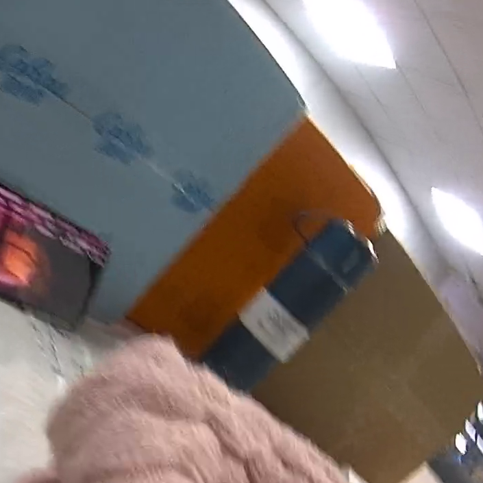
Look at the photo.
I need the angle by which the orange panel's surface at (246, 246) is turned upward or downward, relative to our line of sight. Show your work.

Normal (right, down, forward): [0.34, 0.34, -0.88]
Result: Downward by 22°.

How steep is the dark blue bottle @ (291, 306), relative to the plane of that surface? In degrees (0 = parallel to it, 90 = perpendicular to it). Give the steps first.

Ends: upper (359, 230); lower (221, 382)
Axis, lower to upper (right, down, forward): [0.65, -0.76, -0.01]
Other normal: [0.34, 0.34, -0.88]
Result: 2°.

